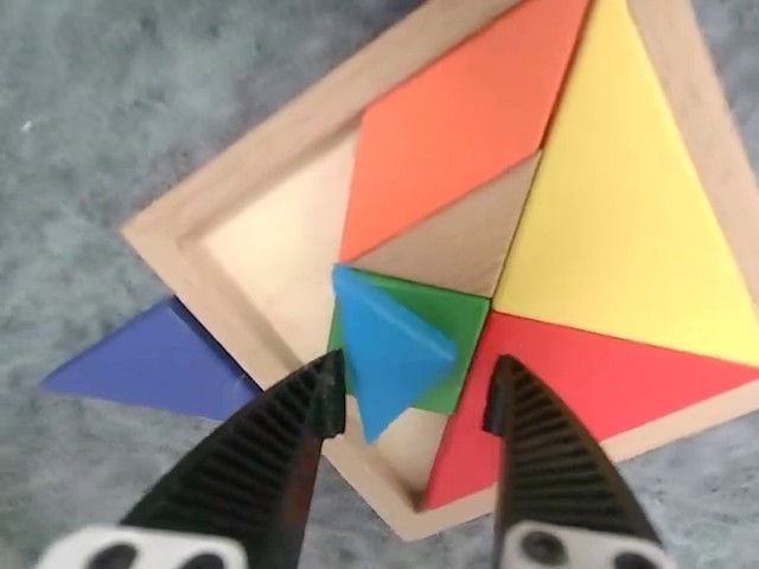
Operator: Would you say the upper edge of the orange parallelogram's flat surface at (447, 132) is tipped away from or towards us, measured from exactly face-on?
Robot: Towards us
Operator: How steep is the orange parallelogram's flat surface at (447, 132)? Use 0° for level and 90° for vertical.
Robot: 4°
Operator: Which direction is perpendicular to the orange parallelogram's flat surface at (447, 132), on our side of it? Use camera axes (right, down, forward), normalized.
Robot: (-0.07, 0.47, -0.88)
